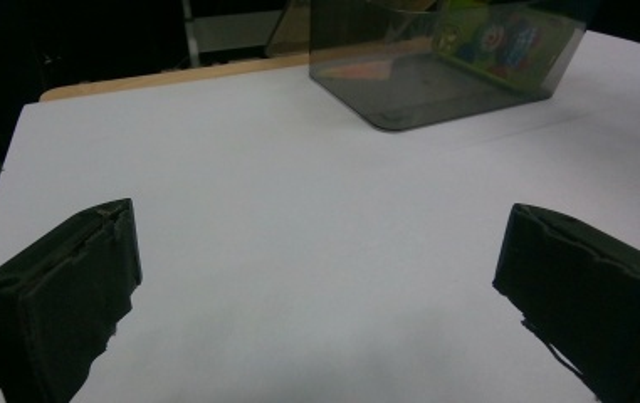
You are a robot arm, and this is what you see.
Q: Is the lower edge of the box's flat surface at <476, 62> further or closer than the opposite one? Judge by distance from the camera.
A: Further.
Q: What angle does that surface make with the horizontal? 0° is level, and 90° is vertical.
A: 90°.
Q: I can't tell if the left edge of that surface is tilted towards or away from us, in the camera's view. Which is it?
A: Towards.
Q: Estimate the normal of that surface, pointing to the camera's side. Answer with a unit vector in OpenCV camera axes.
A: x=0.46, y=0.59, z=-0.66
